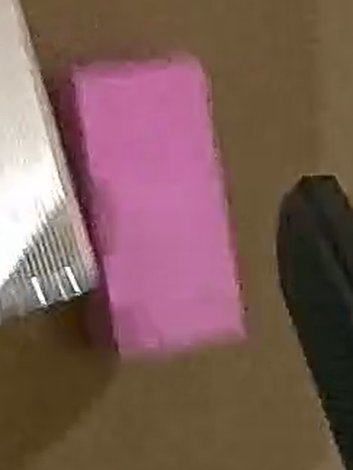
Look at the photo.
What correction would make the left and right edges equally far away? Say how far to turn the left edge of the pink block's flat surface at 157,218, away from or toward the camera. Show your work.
Normal (right, down, forward): x=0.45, y=-0.07, z=-0.89
Result: Turn it away from the camera by 25 degrees.
